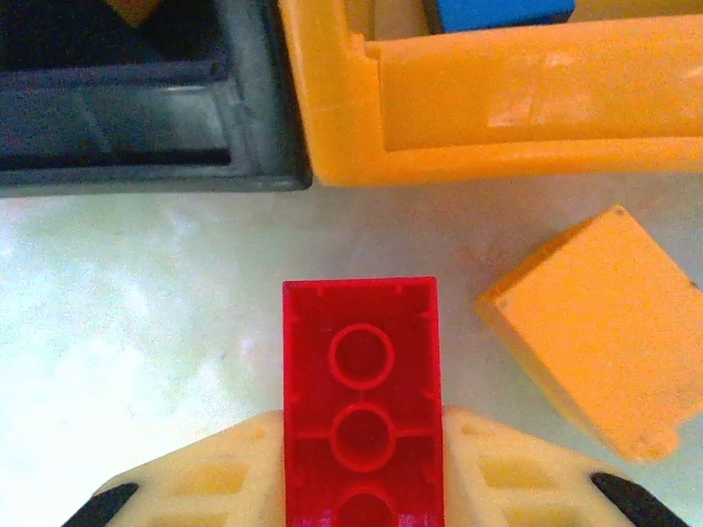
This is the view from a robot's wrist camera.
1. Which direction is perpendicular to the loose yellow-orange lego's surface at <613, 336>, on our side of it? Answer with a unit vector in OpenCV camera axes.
[-0.12, -0.10, -0.99]
